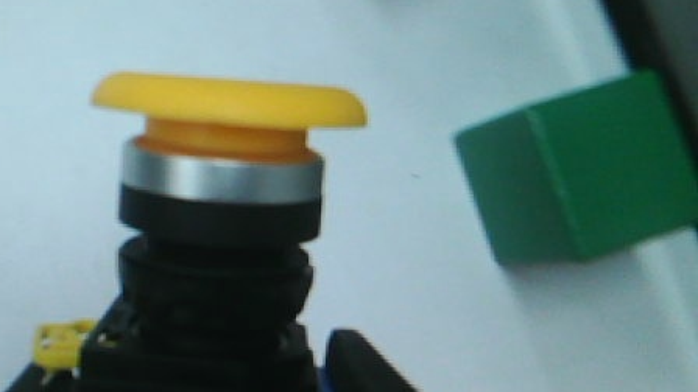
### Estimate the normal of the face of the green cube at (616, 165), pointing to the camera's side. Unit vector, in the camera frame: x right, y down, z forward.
[0.33, -0.10, -0.94]

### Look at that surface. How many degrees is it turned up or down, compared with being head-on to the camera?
10° up

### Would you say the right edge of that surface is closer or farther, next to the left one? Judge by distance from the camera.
farther

